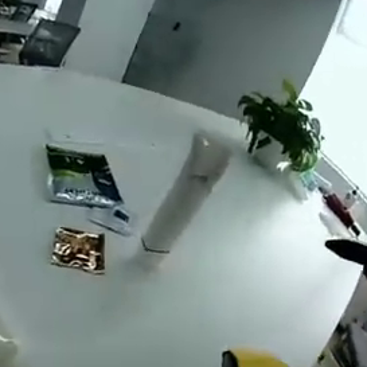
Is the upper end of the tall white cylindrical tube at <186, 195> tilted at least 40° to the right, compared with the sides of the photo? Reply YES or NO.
NO

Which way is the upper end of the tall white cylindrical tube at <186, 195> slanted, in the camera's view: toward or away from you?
toward me

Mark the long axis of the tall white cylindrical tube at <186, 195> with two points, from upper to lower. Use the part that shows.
<221, 137> and <149, 252>

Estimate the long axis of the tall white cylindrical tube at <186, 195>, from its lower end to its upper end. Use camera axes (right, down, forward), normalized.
[0.49, -0.79, -0.37]

